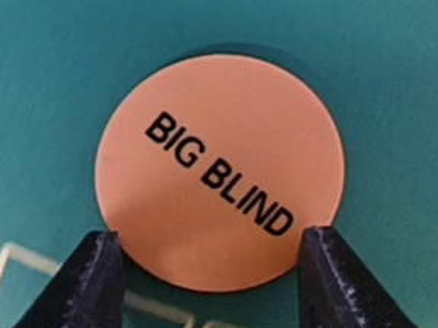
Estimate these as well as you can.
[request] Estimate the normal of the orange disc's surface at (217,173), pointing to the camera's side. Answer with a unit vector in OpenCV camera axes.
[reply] (0.06, 0.18, -0.98)
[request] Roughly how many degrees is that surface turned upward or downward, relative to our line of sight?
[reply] 11° down
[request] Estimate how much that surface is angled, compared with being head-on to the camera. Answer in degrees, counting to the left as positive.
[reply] -3
